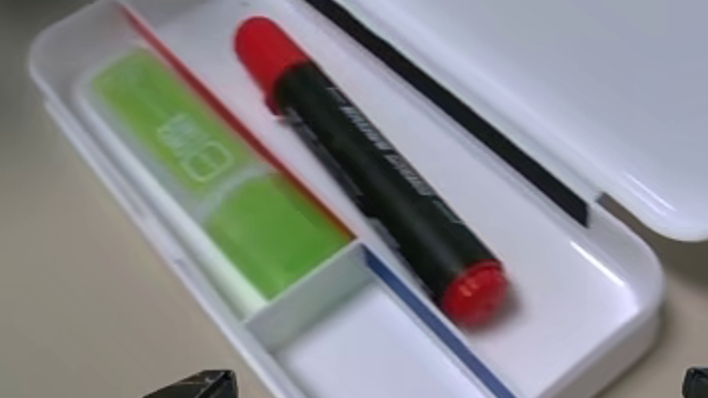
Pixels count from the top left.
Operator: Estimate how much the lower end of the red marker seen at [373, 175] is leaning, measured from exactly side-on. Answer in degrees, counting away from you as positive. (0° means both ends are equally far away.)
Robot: -40
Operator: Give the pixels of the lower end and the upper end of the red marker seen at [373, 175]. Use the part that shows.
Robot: [492, 315] and [244, 24]
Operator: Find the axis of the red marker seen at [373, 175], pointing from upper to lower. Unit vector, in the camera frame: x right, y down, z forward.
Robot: x=0.50, y=0.61, z=-0.61
